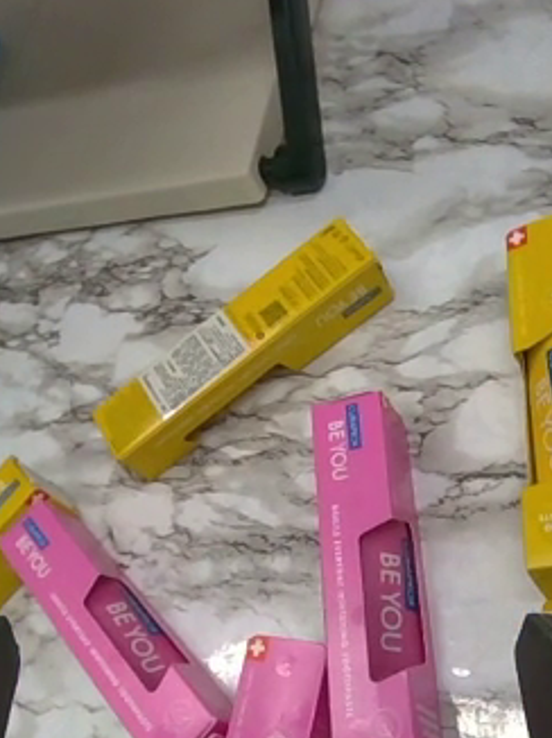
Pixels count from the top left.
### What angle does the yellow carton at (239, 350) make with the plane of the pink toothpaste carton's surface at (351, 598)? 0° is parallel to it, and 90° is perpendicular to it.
1°

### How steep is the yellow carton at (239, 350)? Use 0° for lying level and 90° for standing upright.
0°

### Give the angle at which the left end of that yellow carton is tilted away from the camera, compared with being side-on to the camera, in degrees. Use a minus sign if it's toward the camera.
2

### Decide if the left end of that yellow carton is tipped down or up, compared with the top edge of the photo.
Down

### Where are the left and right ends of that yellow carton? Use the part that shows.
(112, 449) and (369, 249)

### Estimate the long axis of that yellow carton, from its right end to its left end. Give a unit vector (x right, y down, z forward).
(-0.80, 0.60, 0.02)

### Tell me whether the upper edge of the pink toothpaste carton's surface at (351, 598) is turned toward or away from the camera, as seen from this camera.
Away from the camera

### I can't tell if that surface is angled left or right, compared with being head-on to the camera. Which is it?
Left

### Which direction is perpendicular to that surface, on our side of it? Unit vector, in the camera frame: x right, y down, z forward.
(-0.40, -0.52, -0.76)

